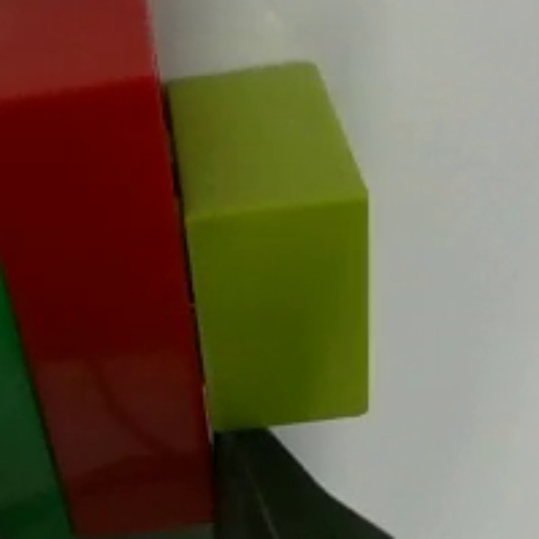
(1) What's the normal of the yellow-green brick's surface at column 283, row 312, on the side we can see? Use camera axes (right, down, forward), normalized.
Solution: [0.12, 0.60, -0.79]
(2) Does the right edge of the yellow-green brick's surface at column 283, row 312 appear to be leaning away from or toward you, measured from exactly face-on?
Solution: away from me
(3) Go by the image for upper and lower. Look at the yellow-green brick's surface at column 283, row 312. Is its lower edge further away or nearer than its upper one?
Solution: further away
